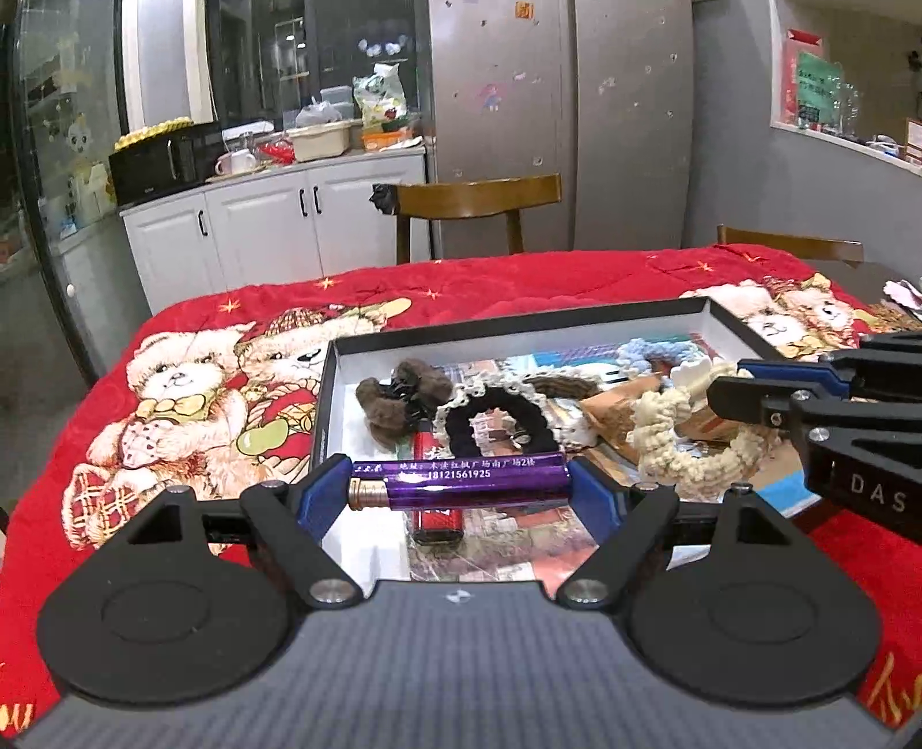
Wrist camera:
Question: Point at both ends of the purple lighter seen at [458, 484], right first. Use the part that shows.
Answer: [569, 476] and [348, 485]

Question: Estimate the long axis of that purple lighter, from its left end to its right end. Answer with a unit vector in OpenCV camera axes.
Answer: [1.00, -0.05, -0.01]

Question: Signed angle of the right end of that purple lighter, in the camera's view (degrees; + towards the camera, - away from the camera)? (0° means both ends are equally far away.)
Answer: 2

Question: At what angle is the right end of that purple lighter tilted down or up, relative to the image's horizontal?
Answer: up by 2 deg

